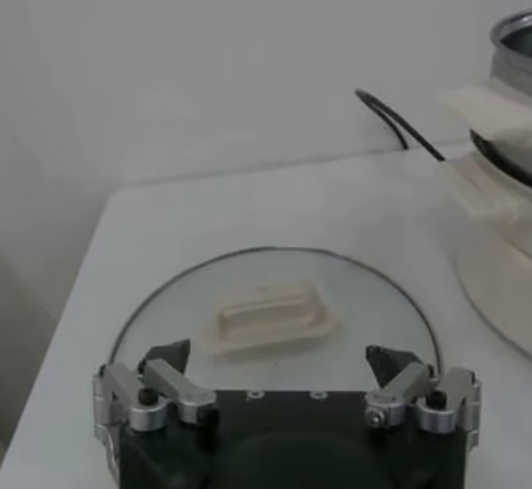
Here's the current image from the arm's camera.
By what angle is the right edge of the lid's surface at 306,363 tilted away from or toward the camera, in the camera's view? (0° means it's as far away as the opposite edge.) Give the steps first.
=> Normal (right, down, forward): [-0.06, -0.80, -0.59]
Result: 0 deg
